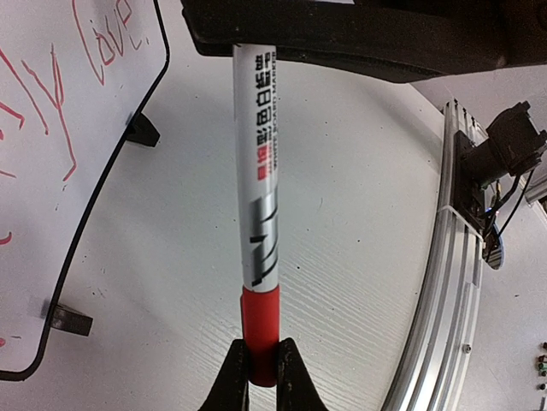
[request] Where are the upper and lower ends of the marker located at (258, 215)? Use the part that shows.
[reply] (253, 44) and (266, 386)
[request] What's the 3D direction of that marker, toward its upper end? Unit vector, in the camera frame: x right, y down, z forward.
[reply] [-0.02, -0.94, -0.33]
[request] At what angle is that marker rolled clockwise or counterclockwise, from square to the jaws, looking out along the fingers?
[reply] counterclockwise by 1°
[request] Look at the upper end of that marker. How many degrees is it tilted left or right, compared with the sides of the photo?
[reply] left by 2°
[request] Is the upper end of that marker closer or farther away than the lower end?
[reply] closer
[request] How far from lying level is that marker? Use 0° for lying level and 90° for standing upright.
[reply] 41°
